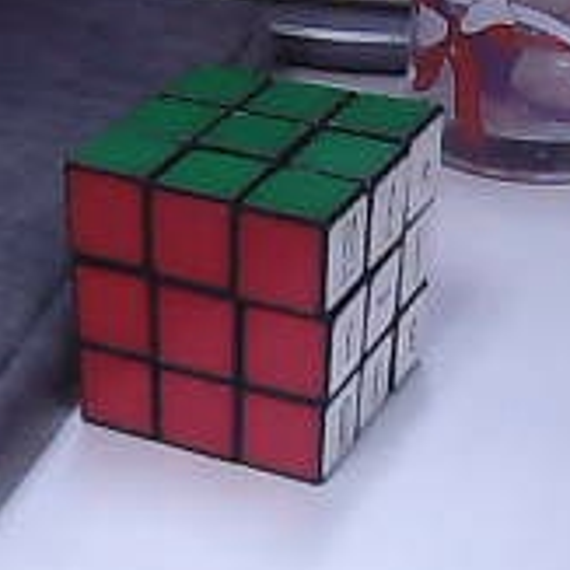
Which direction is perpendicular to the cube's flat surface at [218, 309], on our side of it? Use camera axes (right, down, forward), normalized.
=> [-0.41, 0.41, -0.81]
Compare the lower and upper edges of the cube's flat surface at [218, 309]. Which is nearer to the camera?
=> upper
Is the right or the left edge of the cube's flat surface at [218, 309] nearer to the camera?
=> right
